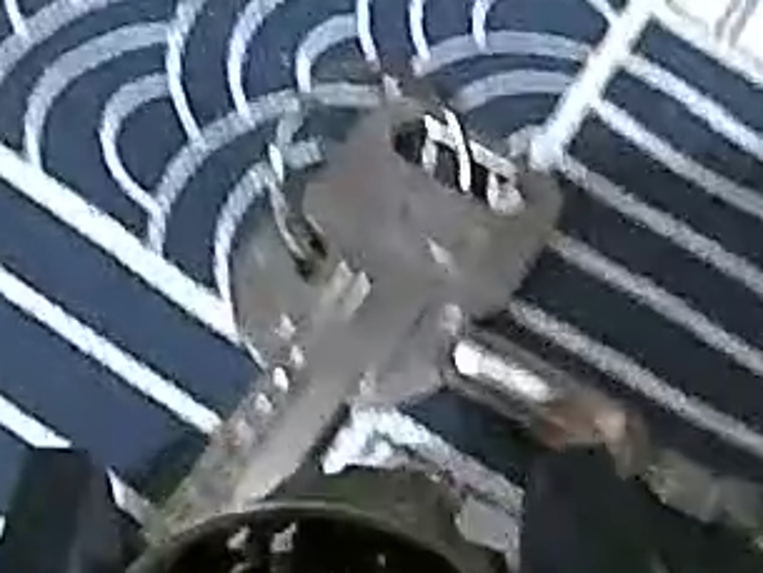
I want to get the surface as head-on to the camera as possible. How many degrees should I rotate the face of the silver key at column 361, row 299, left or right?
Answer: Turn it left by 13°.
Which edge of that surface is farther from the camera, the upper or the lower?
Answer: The upper edge.
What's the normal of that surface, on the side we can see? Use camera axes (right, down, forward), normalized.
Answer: (0.21, -0.49, -0.85)
